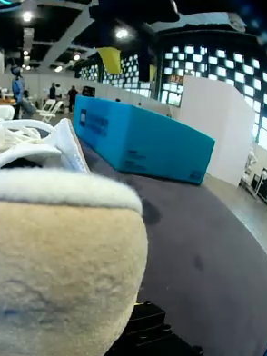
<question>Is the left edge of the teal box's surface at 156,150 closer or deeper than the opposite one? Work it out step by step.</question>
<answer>Normal (right, down, forward): x=0.47, y=0.46, z=-0.75
Result: Closer</answer>
